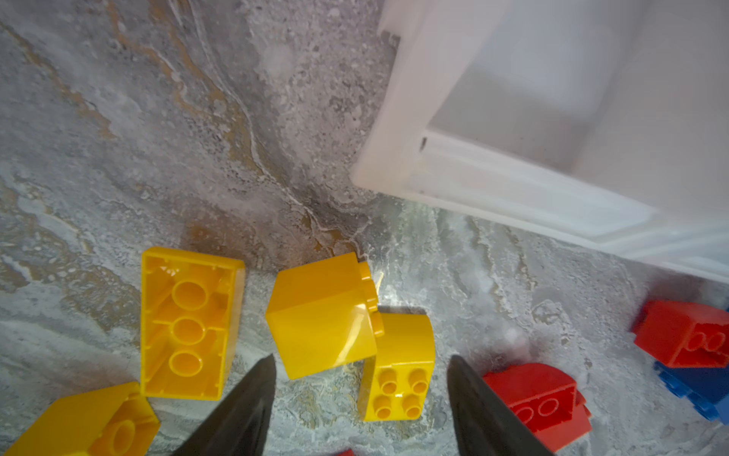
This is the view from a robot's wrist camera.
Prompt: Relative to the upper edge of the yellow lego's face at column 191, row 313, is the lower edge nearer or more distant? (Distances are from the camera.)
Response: More distant

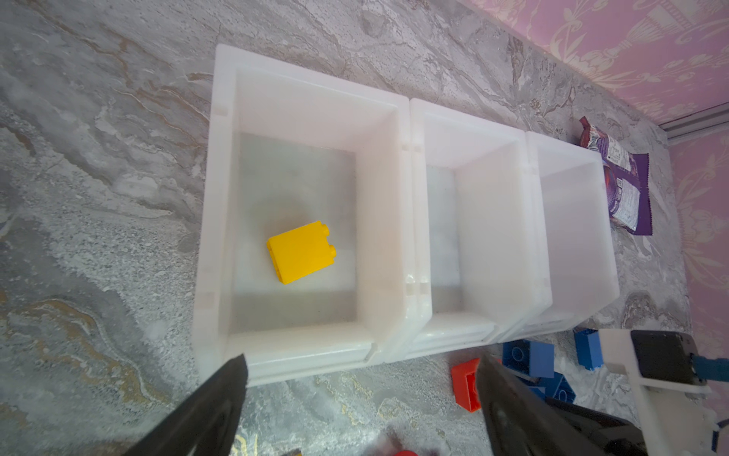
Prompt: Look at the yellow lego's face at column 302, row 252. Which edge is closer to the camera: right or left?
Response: Left

